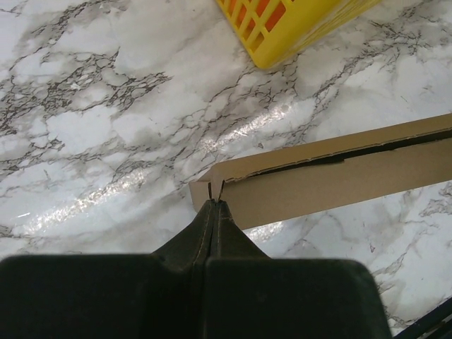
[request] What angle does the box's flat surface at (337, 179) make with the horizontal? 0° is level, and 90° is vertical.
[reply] 4 degrees
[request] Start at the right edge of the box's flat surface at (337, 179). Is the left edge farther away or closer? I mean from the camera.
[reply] closer
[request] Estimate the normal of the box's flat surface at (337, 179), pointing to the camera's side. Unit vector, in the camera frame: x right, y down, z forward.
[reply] (0.21, 0.02, -0.98)
